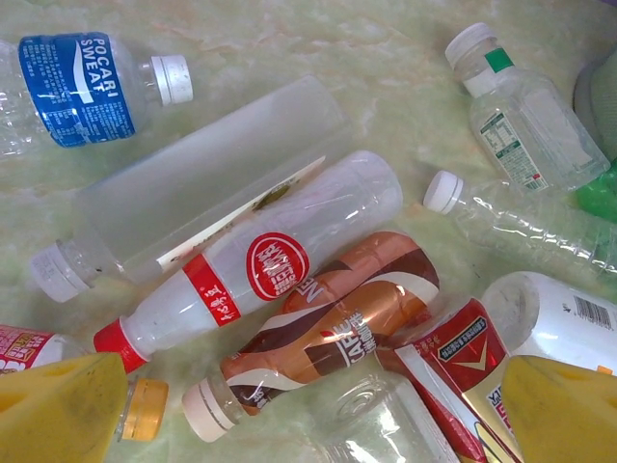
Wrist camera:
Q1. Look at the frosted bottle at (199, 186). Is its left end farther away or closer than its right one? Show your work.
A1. Ends: left (38, 284); right (338, 102)
Axis, right to left (right, down, forward): x=-0.74, y=0.56, z=-0.38
Result: closer

